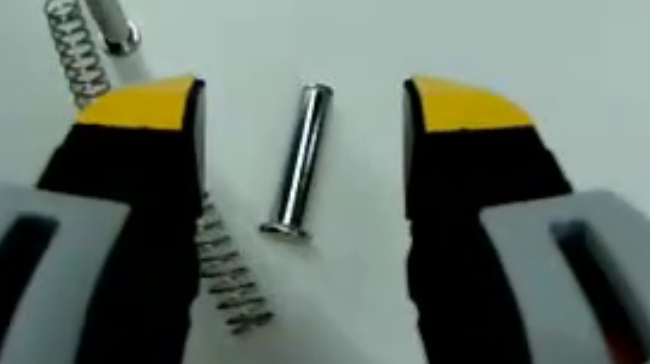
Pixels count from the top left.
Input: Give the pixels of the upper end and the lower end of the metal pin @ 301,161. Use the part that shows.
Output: 319,83 and 283,237
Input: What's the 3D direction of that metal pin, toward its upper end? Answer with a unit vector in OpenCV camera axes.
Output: x=0.17, y=-0.93, z=0.32
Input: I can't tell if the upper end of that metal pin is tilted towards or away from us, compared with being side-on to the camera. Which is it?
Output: away
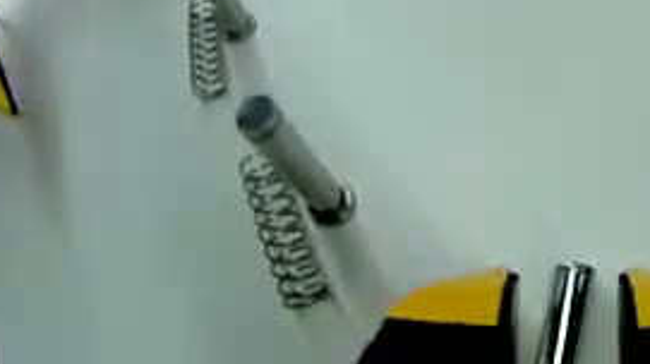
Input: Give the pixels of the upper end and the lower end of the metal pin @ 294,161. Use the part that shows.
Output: 244,100 and 348,220
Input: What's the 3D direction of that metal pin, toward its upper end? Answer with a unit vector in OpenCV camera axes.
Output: x=-0.33, y=-0.38, z=-0.86
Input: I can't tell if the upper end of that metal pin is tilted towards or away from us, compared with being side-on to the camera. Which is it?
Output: towards
